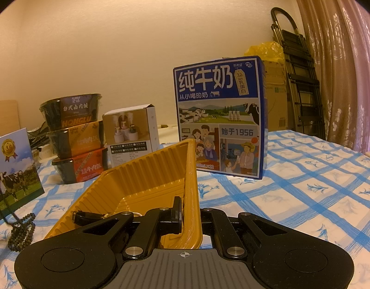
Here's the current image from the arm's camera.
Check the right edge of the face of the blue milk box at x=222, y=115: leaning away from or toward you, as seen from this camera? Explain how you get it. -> Normal (right, down, forward): x=-0.54, y=0.23, z=-0.81
Result: toward
